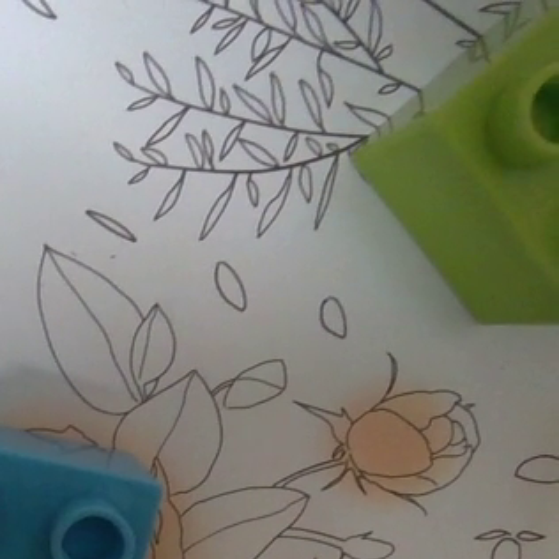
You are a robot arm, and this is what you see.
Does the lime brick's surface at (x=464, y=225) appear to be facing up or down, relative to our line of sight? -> Down.
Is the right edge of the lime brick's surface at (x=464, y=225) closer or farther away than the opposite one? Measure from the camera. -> Closer.
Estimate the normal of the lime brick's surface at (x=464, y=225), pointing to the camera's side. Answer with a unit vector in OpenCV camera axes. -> (-0.70, 0.63, -0.32)
